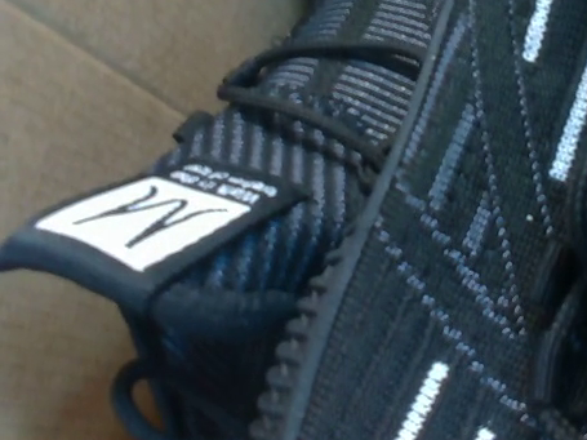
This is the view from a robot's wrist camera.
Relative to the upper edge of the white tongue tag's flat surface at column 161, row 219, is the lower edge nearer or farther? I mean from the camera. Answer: nearer
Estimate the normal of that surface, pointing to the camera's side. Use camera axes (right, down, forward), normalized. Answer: (-0.02, -0.77, -0.64)
